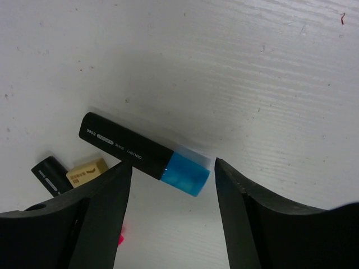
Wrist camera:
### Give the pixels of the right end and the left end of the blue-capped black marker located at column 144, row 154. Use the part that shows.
column 204, row 184 and column 80, row 123

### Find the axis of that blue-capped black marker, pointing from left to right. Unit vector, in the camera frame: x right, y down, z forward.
x=0.90, y=0.44, z=-0.01

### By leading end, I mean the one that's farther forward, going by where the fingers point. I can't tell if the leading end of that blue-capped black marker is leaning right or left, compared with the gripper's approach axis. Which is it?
Left.

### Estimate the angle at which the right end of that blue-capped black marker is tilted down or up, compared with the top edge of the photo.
26° down.

